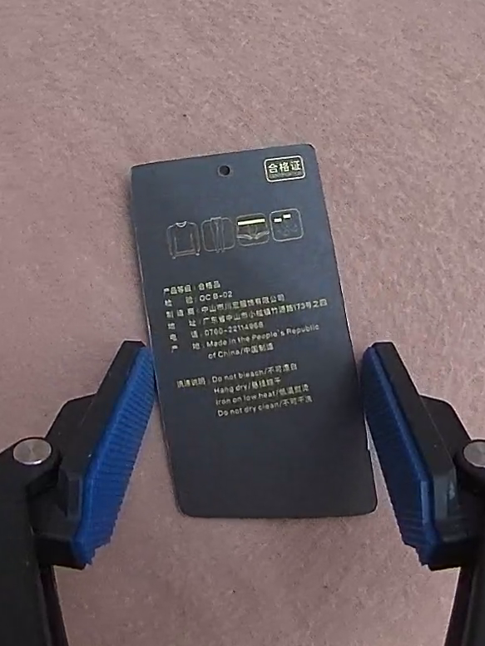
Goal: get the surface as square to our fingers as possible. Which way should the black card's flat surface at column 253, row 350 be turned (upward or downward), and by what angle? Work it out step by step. Normal (right, down, forward): x=-0.02, y=-0.04, z=-1.00
Fingers: x=0.02, y=-0.44, z=0.90
Result: turn it 28 degrees down
